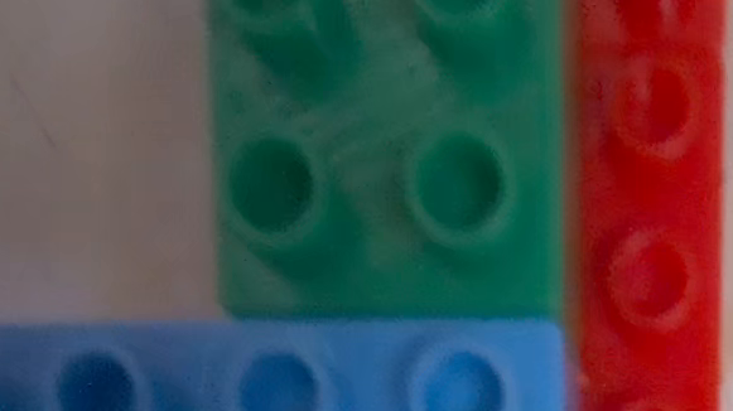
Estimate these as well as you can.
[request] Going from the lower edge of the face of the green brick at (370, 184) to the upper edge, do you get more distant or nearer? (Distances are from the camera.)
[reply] More distant
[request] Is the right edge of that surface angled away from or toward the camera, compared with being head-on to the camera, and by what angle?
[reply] 17° toward
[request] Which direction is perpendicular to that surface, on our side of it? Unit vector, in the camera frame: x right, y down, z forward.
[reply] x=-0.28, y=-0.34, z=-0.90
